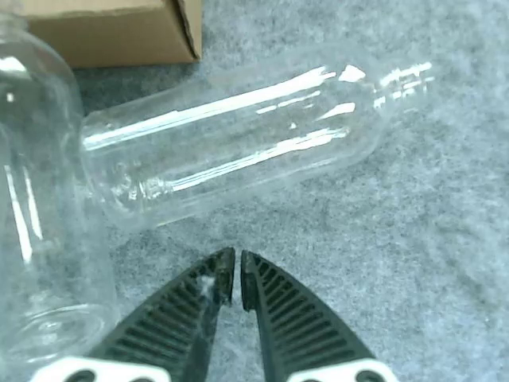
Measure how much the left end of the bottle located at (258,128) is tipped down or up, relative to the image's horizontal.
down by 17 degrees
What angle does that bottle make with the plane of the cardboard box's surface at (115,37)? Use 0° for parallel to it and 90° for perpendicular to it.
14 degrees
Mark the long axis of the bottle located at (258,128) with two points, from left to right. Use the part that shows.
(89,180) and (434,73)
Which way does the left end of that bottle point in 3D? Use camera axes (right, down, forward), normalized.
[-0.95, 0.30, 0.03]
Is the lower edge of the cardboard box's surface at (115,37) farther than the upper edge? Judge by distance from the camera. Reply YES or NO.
YES
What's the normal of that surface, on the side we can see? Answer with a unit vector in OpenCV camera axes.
[0.06, 1.00, -0.04]
